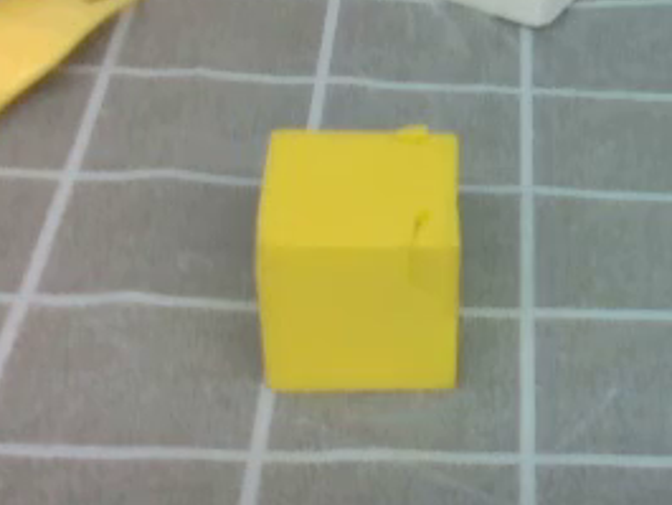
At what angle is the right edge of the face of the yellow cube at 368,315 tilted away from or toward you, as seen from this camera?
toward by 2°

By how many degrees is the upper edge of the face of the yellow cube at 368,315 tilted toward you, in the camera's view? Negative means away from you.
42

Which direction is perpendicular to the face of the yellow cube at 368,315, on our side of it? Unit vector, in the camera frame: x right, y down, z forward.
(-0.05, 0.63, -0.77)

